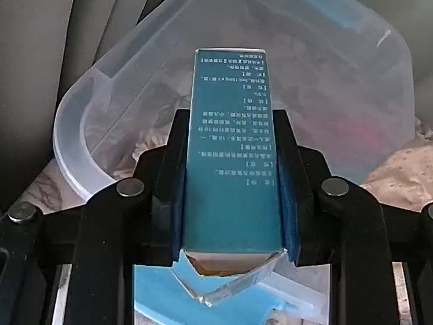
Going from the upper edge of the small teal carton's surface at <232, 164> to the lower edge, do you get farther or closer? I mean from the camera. closer
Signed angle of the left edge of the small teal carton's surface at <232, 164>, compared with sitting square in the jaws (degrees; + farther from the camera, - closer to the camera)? 1
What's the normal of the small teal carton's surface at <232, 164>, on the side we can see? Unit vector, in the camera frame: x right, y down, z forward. x=-0.03, y=-0.44, z=-0.90
